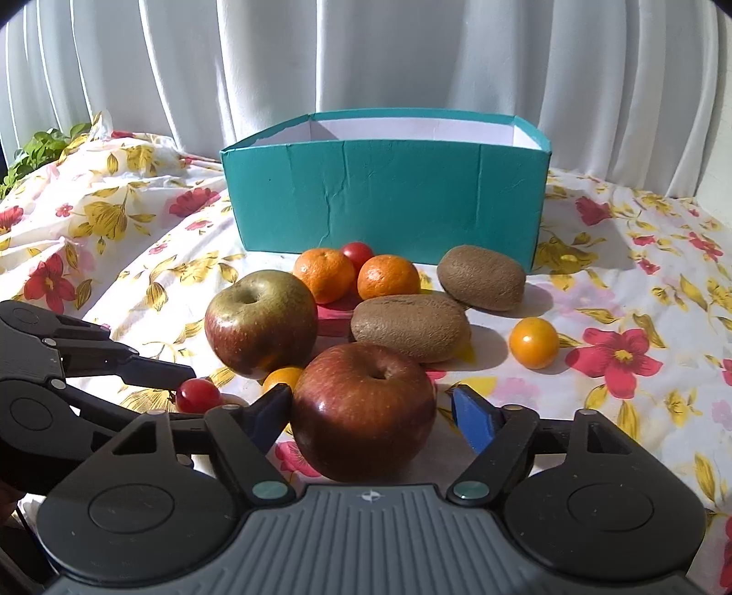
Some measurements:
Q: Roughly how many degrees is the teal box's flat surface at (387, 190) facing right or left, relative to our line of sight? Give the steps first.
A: Normal (right, down, forward): [-0.25, 0.61, -0.75]
Result: left by 13°
